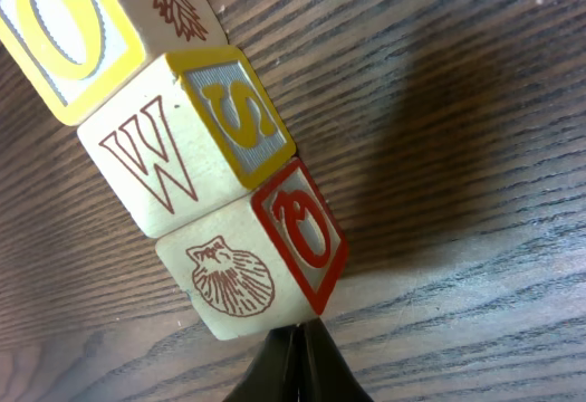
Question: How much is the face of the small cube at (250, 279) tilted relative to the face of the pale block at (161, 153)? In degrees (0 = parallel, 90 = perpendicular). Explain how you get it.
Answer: Normal (right, down, forward): x=-0.33, y=0.36, z=-0.87
Other normal: x=-0.28, y=0.39, z=-0.88
Result: 3°

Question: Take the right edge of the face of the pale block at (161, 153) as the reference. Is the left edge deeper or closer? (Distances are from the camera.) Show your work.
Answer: Normal (right, down, forward): x=-0.28, y=0.39, z=-0.88
Result: deeper

